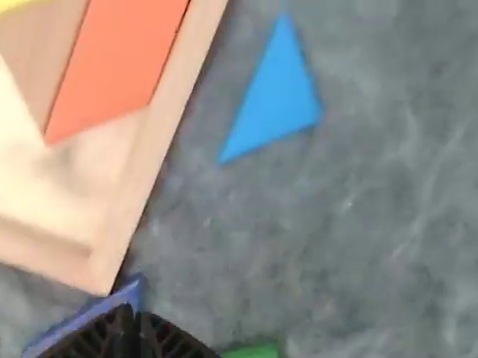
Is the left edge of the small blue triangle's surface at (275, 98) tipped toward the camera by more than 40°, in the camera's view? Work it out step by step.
Normal (right, down, forward): [0.20, 0.09, -0.97]
Result: no
